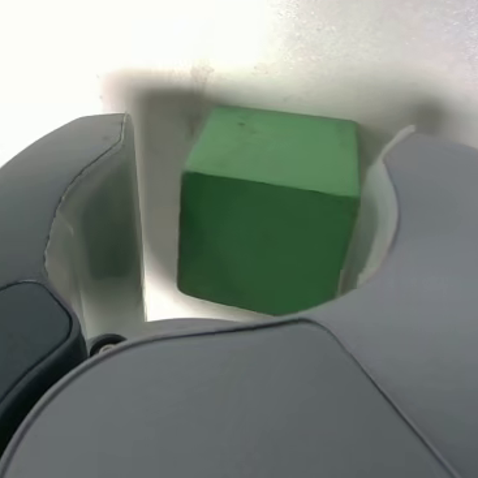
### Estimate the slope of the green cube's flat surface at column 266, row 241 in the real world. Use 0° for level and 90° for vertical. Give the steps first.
Normal (right, down, forward): x=-0.15, y=0.50, z=-0.85
Up: x=-0.18, y=0.58, z=-0.79
Result: 6°

